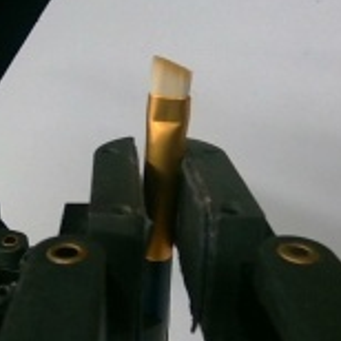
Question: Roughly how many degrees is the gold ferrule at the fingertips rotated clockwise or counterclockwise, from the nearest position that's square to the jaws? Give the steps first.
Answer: Ends: upper (168, 97); lower (161, 261)
Axis, lower to upper (right, down, forward): (0.04, -1.00, -0.03)
Fingers: (-0.11, -0.35, 0.93)
Result: CW by 2 deg.

